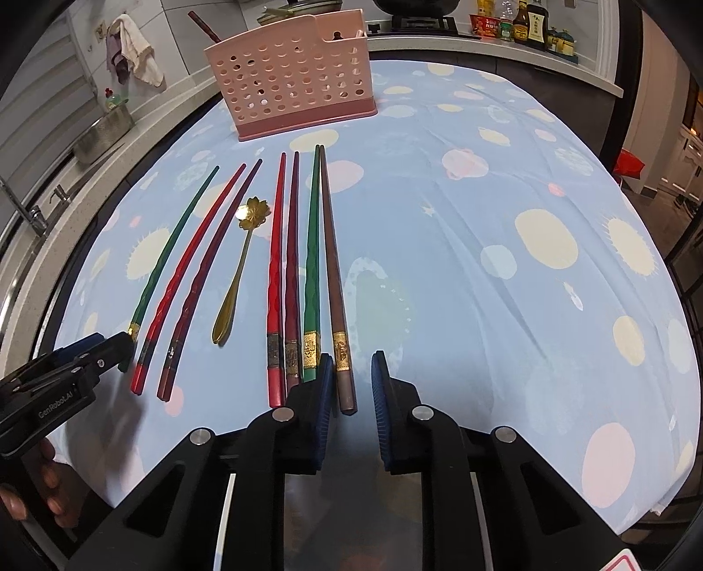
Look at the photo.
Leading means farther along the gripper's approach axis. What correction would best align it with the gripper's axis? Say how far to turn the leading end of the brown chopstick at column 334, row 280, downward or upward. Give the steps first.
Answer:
Ends: upper column 321, row 145; lower column 349, row 415
Axis, lower to upper (right, down, forward): x=-0.12, y=-0.82, z=0.55
Fingers: x=0.00, y=-0.22, z=0.98
Result: turn it downward by 43°
